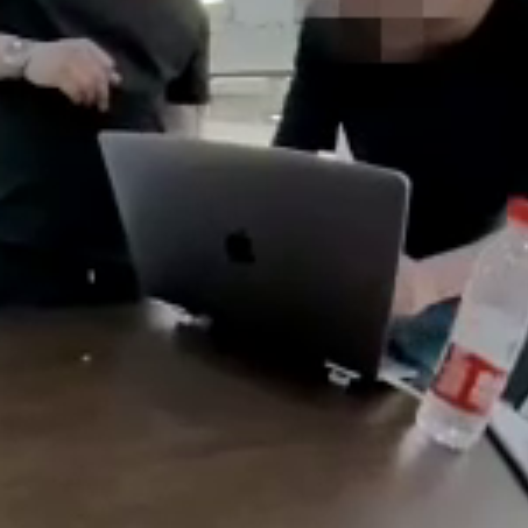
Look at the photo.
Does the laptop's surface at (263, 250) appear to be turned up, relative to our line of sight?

nope

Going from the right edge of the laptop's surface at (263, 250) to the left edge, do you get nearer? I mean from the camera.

nope

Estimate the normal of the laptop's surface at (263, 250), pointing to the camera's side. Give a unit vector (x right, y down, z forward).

x=-0.50, y=0.51, z=-0.70

